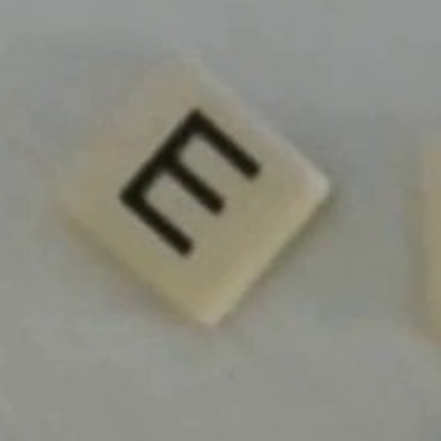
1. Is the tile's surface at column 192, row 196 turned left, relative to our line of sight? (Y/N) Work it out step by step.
Normal (right, down, forward): x=-0.27, y=-0.20, z=-0.94
Result: Y
